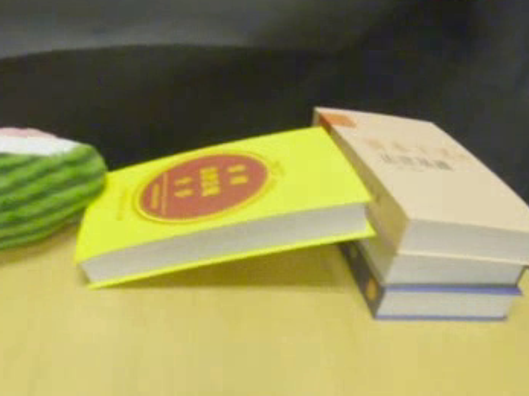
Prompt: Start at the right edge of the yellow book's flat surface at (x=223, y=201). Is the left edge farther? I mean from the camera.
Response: Yes

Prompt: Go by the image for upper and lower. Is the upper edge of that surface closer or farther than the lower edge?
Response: Farther

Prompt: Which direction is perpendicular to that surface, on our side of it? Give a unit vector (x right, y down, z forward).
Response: [-0.19, -0.81, -0.55]

